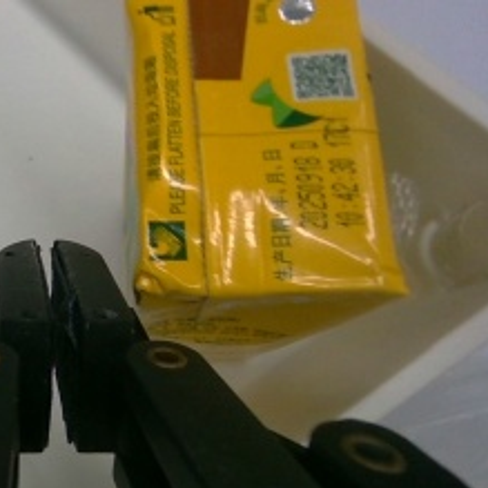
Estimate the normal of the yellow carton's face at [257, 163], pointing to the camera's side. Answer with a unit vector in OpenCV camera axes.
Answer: [0.25, -0.27, -0.93]
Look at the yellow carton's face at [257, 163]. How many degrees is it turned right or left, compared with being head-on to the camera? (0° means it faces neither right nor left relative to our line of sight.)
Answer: 16 degrees right
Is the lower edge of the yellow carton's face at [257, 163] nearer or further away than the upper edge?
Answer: Nearer
